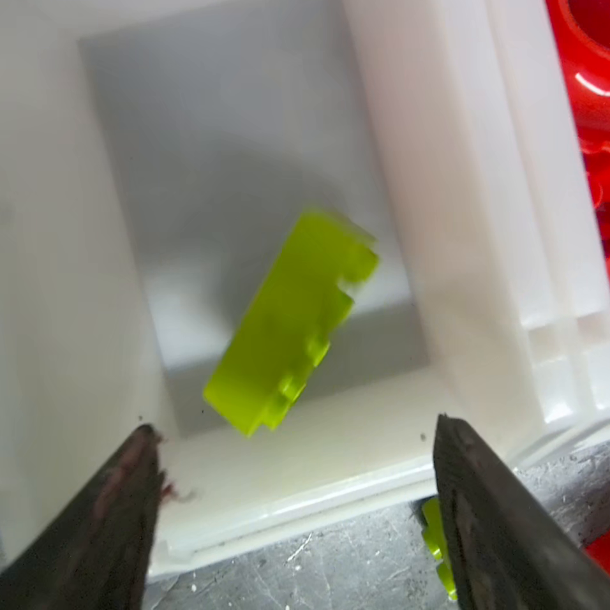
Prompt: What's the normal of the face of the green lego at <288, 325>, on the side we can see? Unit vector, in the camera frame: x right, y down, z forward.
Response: x=-0.02, y=0.24, z=-0.97

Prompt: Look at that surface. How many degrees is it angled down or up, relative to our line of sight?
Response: 16 degrees down

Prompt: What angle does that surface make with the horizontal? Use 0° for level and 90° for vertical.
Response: 3 degrees

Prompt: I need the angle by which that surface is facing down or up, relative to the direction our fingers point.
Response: 25 degrees up

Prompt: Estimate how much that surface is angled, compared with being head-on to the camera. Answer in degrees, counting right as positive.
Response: -3

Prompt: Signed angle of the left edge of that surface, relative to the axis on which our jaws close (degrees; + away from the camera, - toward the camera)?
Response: 2

